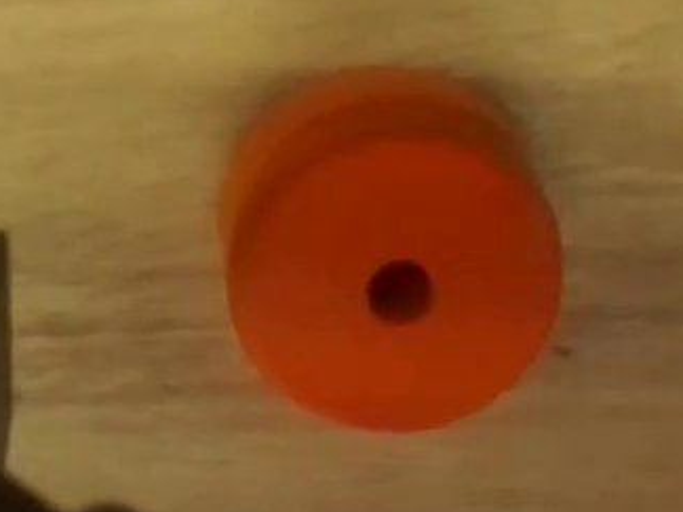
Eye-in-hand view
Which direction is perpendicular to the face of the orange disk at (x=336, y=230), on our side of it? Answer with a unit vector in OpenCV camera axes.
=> x=0.13, y=0.38, z=-0.92
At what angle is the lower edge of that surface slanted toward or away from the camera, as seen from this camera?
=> away by 22°
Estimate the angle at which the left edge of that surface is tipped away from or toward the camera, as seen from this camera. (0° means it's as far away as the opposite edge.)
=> toward by 8°
